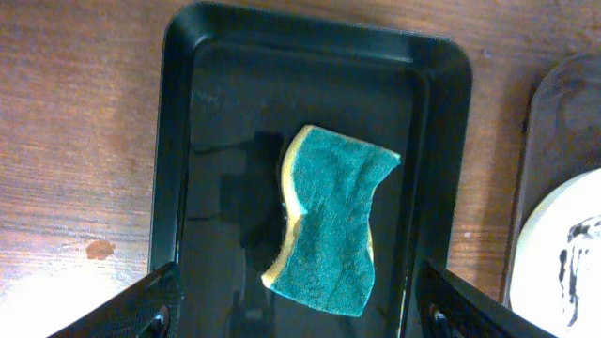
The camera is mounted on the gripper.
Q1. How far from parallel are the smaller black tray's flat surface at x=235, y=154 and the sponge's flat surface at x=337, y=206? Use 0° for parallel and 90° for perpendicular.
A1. 2°

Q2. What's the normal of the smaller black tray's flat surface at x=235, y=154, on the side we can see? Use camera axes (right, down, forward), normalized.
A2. [0.10, 0.08, -0.99]

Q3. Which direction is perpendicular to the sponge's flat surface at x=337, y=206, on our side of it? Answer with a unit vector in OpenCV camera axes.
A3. [0.10, 0.11, -0.99]

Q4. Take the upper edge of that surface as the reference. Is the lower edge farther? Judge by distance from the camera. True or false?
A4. true

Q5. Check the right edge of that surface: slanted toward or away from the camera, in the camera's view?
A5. away from the camera

